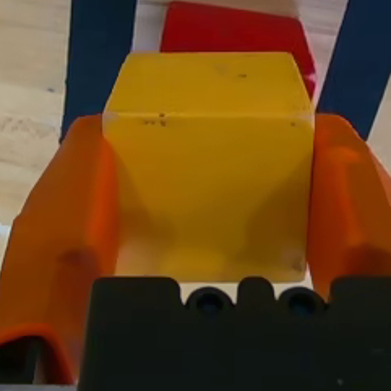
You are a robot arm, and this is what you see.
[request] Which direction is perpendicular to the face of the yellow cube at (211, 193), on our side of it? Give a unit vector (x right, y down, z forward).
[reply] (-0.03, 0.53, -0.85)
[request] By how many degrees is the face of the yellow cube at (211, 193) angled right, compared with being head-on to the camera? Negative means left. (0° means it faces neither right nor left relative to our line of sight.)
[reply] -1
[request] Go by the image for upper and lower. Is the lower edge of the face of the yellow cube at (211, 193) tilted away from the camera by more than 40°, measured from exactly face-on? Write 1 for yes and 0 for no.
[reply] 0
